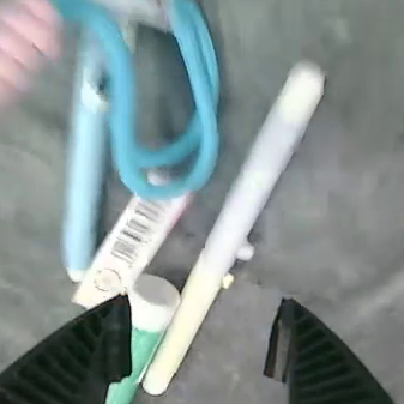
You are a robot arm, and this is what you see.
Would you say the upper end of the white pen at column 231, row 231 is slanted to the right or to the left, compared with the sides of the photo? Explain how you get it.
Ends: upper column 313, row 64; lower column 151, row 394
Result: to the right
